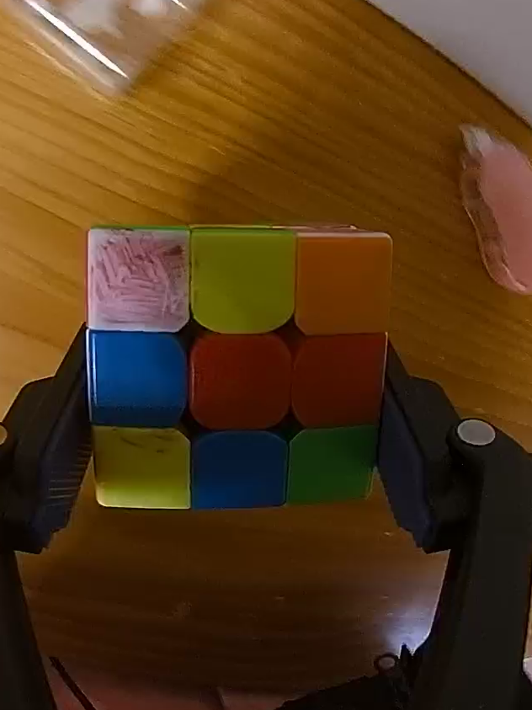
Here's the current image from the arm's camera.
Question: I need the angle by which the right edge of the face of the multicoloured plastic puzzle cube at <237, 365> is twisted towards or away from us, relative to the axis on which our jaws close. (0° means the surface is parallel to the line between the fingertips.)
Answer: 3° away from us

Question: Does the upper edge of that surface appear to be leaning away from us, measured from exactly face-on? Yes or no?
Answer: no

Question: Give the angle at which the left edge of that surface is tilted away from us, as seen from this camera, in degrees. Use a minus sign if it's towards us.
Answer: -5

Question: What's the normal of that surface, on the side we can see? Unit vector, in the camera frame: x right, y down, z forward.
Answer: (0.14, 0.29, -0.95)

